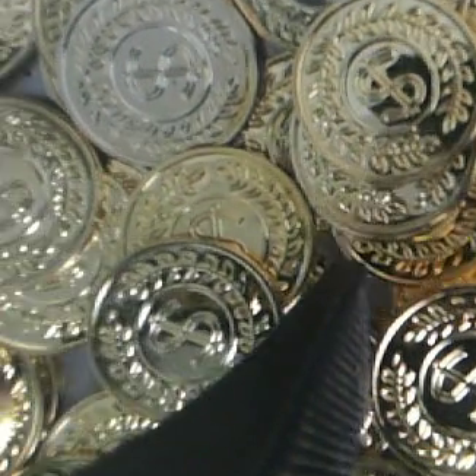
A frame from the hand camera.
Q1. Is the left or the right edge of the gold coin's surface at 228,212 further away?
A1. left

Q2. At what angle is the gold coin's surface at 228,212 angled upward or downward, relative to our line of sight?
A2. down by 7°

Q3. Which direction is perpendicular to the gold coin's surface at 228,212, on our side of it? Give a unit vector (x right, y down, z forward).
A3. x=-0.23, y=0.16, z=-0.96

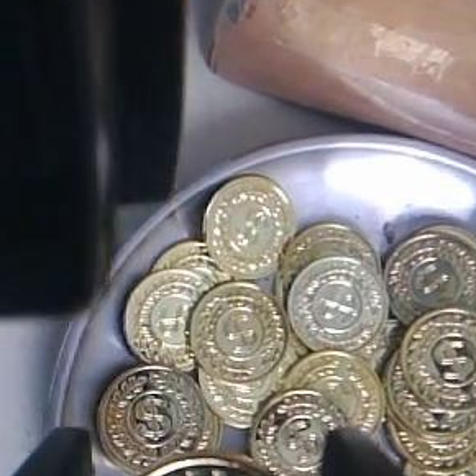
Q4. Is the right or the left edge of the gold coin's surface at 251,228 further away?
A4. right

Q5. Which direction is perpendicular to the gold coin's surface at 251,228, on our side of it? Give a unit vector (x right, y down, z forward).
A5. x=0.31, y=-0.03, z=-0.95

